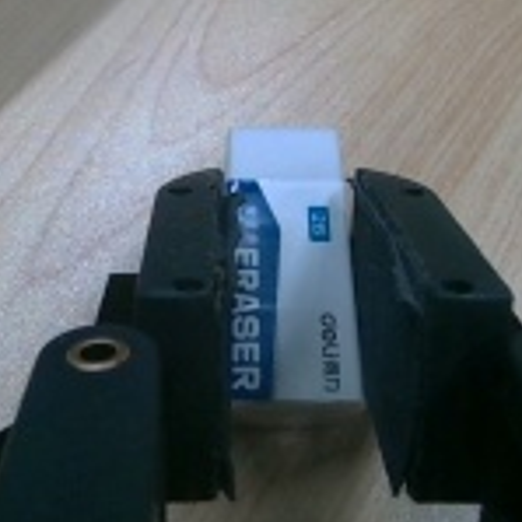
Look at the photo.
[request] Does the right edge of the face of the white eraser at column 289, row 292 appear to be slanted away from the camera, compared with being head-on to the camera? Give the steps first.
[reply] Normal (right, down, forward): (0.10, -0.34, -0.93)
Result: Yes
